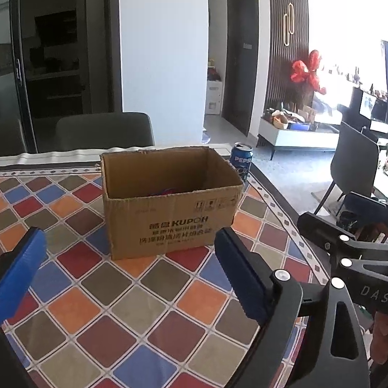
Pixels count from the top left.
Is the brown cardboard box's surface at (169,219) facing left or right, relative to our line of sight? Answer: right
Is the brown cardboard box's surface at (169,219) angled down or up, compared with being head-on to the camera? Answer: down
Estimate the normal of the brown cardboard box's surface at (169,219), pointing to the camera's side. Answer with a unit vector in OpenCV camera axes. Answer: [0.34, 0.62, -0.70]
